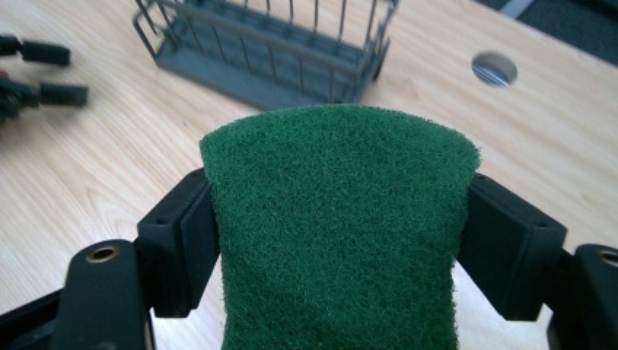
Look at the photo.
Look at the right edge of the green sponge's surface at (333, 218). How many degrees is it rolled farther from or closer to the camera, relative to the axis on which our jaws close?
0°.
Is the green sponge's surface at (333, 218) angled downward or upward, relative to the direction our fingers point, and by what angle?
Up by 23°.
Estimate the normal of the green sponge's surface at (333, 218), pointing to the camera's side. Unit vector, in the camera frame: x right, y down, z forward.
[0.00, -0.08, -1.00]
